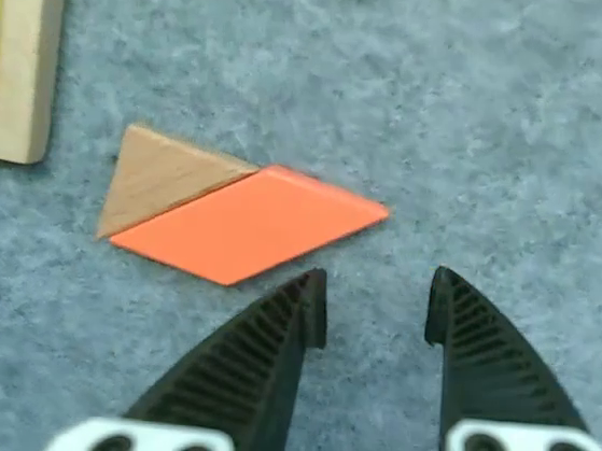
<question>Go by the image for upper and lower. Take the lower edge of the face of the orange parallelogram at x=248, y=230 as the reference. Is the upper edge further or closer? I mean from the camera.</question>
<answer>closer</answer>
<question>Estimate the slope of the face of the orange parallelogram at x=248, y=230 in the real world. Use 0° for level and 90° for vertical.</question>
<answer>1 deg</answer>
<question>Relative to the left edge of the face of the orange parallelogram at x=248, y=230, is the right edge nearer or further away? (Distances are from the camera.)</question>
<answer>nearer</answer>
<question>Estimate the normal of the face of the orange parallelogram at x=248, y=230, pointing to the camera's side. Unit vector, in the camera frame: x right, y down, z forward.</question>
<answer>x=-0.09, y=0.28, z=-0.96</answer>
